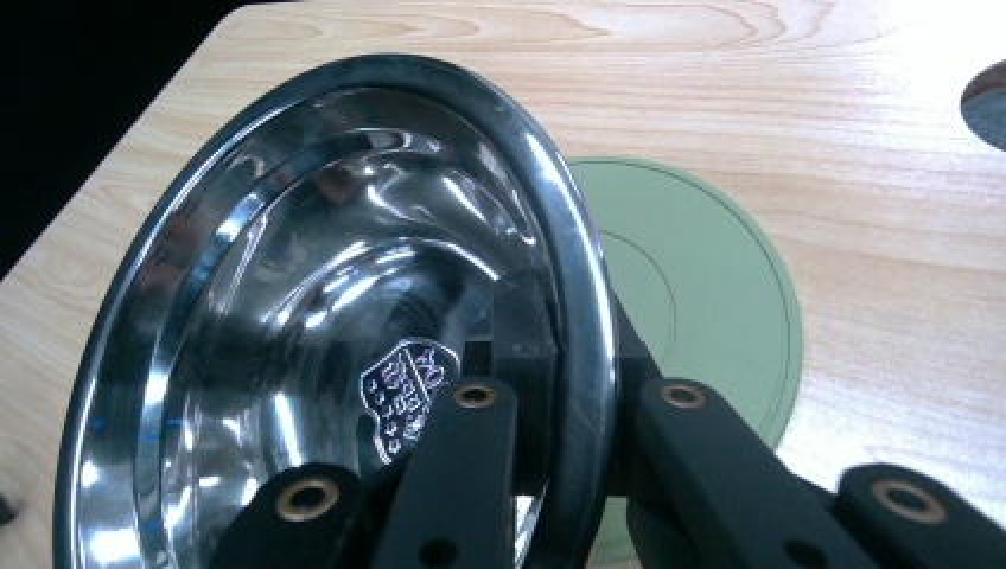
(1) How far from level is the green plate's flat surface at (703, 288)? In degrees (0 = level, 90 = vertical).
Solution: 0 degrees
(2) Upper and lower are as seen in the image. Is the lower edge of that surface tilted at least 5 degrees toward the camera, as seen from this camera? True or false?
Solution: True
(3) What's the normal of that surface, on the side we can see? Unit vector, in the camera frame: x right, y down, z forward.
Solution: [-0.34, -0.46, -0.82]
